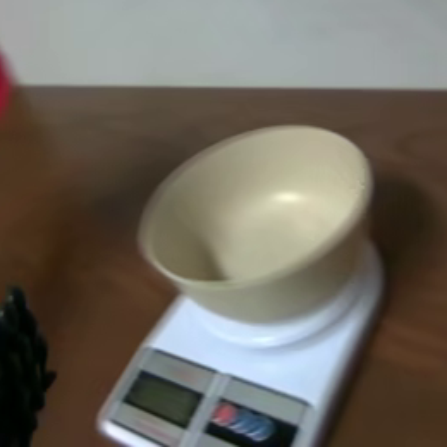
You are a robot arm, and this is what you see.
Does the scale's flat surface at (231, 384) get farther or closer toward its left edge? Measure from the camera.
farther
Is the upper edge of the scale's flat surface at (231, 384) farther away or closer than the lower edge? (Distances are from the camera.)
farther away
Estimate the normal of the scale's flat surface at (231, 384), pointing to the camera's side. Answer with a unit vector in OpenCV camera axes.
(-0.41, -0.64, -0.65)
